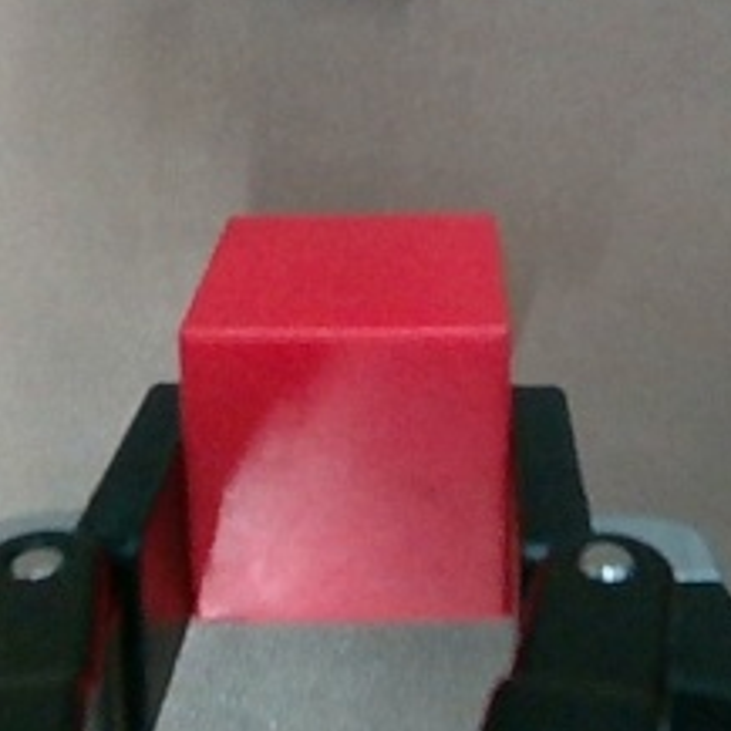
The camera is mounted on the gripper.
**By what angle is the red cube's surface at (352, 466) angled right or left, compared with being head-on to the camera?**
Left by 6°

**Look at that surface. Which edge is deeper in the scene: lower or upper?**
Lower

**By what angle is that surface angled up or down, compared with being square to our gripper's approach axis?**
Down by 3°

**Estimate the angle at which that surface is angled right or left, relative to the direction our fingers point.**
Left by 2°

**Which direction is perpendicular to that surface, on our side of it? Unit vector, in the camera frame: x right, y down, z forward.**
[-0.08, 0.38, -0.92]

